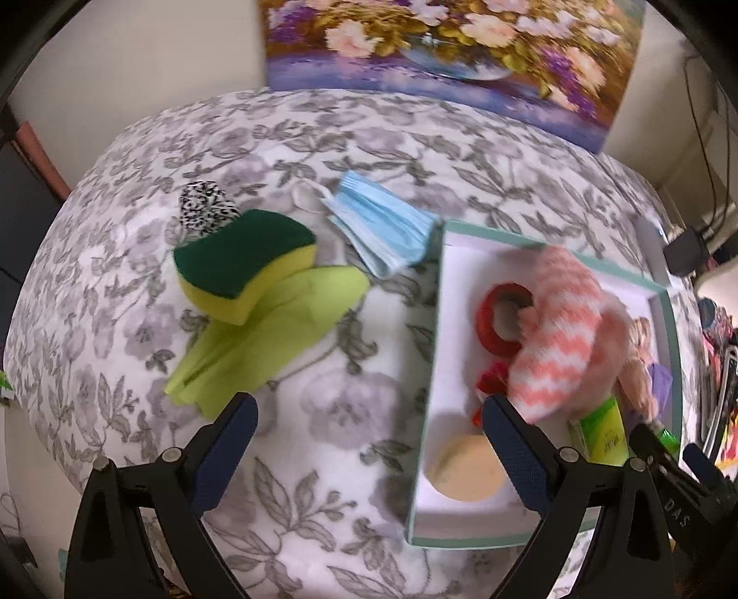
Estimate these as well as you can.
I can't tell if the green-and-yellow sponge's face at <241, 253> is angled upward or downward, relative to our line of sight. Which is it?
upward
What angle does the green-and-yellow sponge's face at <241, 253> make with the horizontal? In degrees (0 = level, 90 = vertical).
23°
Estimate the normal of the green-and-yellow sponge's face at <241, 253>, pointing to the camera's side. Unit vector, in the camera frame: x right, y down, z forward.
x=0.22, y=-0.66, z=-0.71
